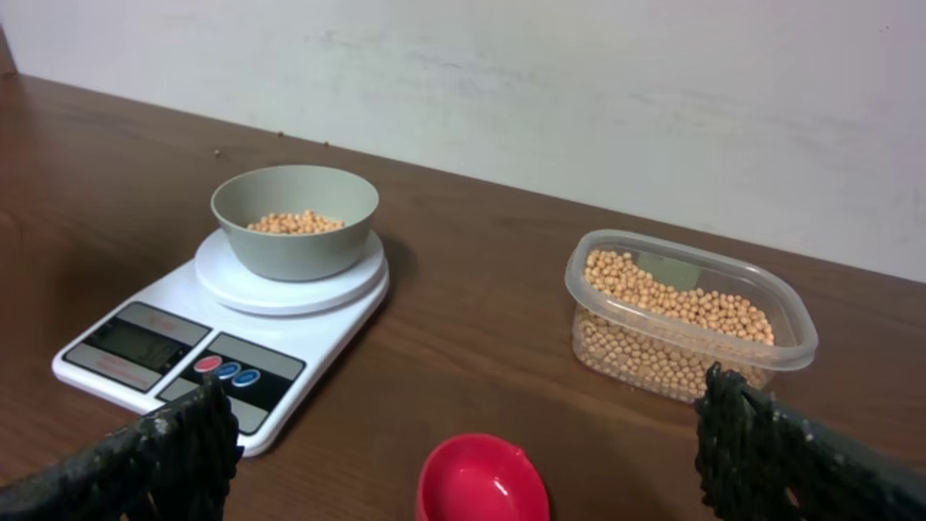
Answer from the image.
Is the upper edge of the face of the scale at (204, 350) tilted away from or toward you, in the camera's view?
Away from me
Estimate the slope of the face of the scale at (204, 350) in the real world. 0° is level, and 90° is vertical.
6°
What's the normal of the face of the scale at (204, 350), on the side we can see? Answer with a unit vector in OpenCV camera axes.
(0.07, -0.79, -0.61)
